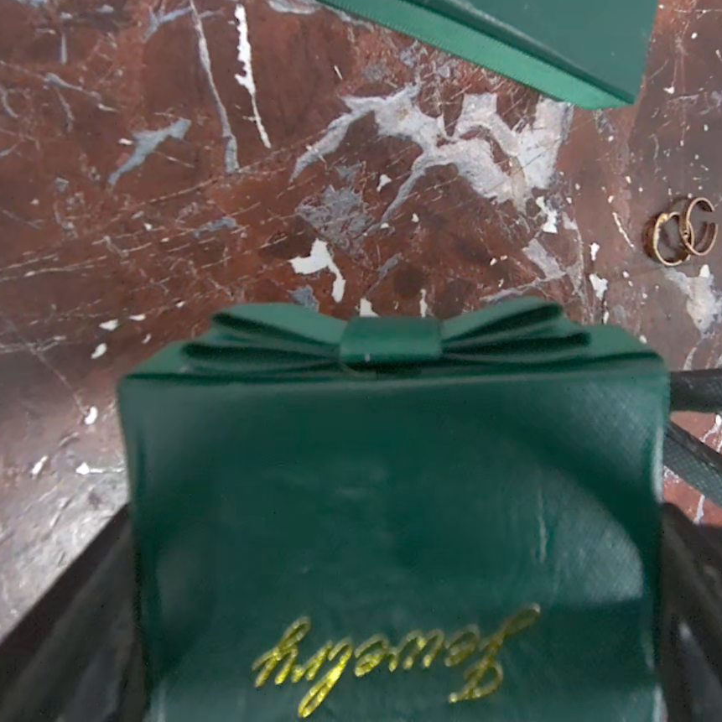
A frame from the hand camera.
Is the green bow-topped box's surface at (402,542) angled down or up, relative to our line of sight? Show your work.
Normal (right, down, forward): [-0.06, 0.29, -0.96]
Result: down
